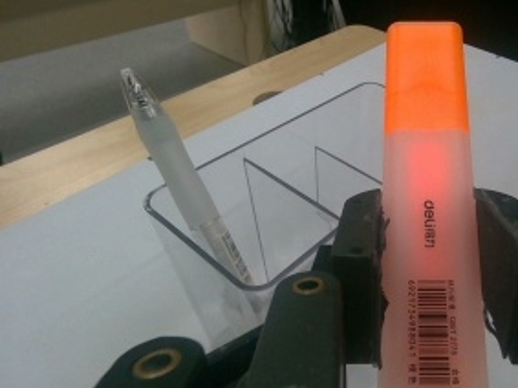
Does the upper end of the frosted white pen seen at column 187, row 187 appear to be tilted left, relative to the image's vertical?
Yes

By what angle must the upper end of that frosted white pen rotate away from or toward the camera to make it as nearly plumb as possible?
Turn it 26 degrees toward the camera

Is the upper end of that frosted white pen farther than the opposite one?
No

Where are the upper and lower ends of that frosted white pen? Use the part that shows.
column 123, row 70 and column 243, row 287

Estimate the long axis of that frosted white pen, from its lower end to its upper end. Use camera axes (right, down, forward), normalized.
(-0.39, -0.88, -0.27)

